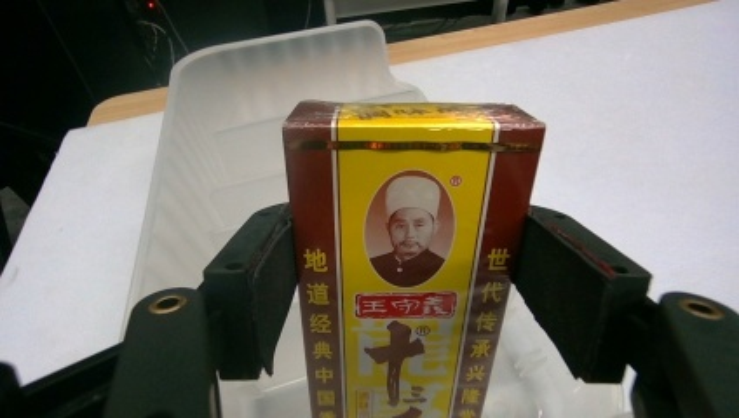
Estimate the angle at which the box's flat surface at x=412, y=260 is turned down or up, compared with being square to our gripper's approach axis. Down by 6 degrees.
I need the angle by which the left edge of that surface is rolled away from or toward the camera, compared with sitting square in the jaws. Toward the camera by 1 degree.
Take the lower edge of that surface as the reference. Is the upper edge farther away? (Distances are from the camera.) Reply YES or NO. NO
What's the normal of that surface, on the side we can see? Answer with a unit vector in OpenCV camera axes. [0.01, 0.41, -0.91]
